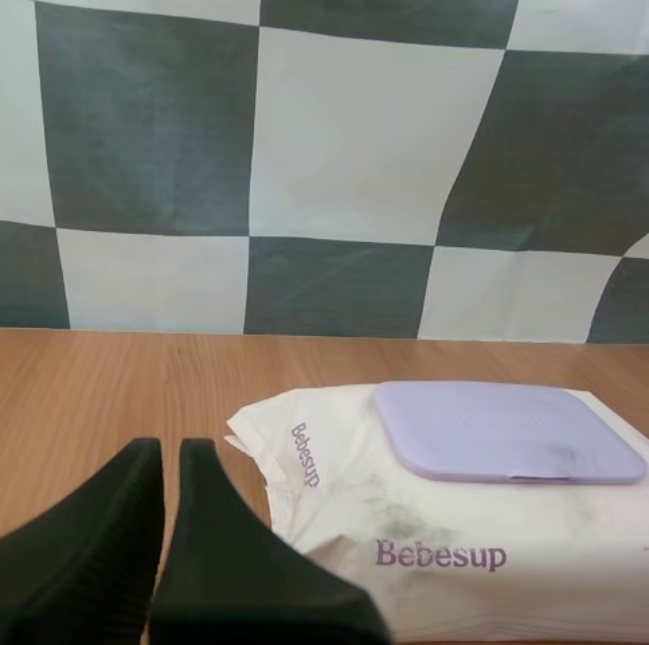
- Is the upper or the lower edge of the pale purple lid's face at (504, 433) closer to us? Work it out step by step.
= Normal (right, down, forward): [0.15, -0.87, -0.48]
Result: the lower edge
